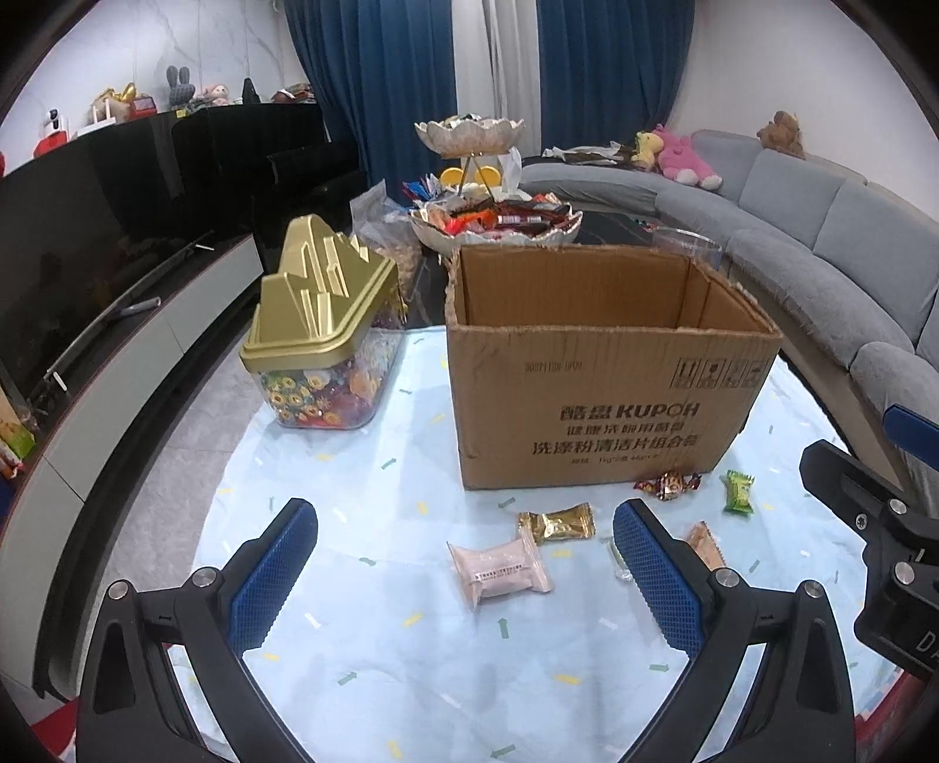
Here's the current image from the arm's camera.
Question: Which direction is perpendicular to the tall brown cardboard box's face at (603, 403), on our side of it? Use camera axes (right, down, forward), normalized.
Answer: x=-0.03, y=0.64, z=-0.77

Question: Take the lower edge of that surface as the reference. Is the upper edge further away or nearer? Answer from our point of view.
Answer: nearer

